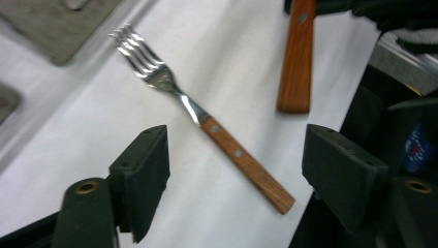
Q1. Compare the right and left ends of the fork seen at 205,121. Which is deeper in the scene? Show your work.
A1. Ends: right 291,207; left 114,30
Axis, left to right (right, down, forward): (0.70, 0.70, -0.15)
Result: left

